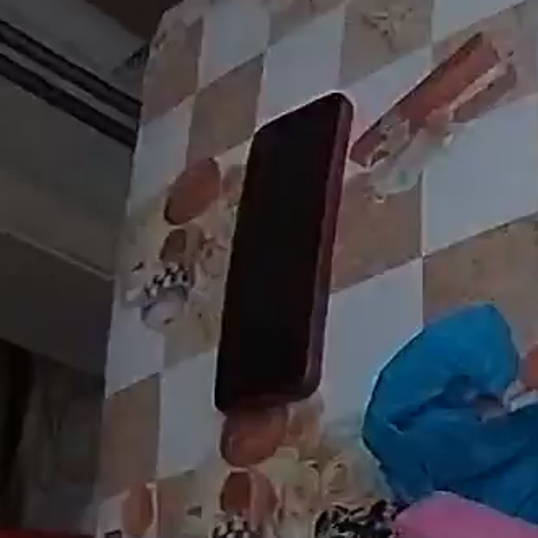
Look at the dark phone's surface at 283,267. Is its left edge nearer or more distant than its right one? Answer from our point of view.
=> More distant
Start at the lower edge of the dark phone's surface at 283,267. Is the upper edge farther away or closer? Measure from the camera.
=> Farther away
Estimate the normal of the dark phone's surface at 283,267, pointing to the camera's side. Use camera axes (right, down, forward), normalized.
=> (-0.73, -0.34, -0.60)
